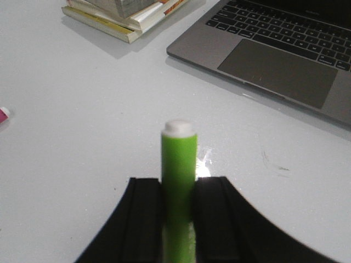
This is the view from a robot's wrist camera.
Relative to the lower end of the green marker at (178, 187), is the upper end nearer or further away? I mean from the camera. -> Nearer
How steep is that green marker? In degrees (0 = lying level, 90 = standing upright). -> 55°
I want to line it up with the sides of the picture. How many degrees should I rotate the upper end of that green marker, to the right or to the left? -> Turn it to the left by 1°
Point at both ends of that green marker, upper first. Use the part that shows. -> (179, 120) and (177, 262)
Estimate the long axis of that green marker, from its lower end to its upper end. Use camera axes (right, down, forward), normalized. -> x=0.01, y=-0.95, z=-0.32
